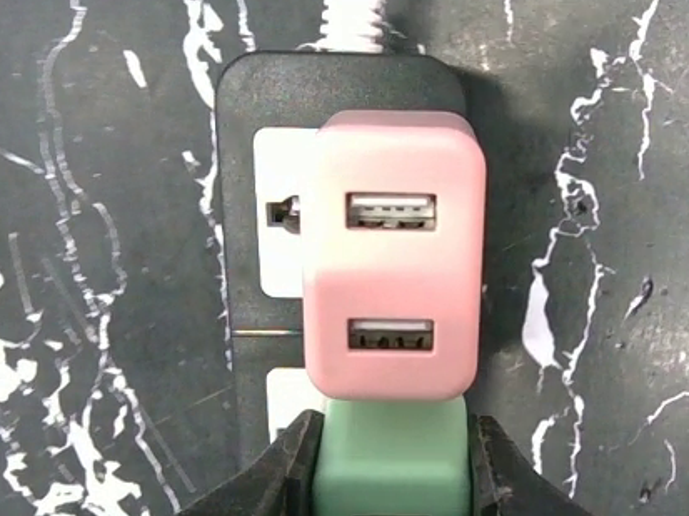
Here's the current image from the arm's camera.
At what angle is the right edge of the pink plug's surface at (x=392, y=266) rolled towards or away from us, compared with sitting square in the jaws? 0°
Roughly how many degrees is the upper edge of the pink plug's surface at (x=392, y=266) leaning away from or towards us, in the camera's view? towards us by 15°
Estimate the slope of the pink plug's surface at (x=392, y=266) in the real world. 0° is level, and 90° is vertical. 11°
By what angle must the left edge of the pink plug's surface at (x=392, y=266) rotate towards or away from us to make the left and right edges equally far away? turn it towards us by 2°
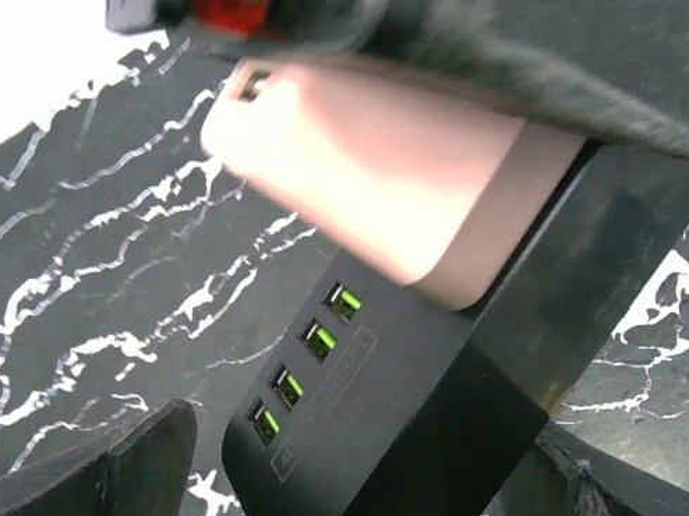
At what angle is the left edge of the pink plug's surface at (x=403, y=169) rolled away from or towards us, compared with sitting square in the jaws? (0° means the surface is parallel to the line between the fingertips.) towards us by 23°
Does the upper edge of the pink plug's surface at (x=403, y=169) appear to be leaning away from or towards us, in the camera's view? towards us
